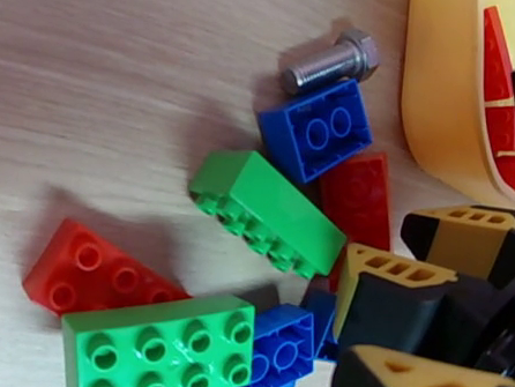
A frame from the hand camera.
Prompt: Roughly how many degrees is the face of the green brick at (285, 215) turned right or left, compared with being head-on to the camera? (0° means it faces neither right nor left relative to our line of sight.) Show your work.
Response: Normal (right, down, forward): (0.57, 0.10, -0.82)
Result: 38° right

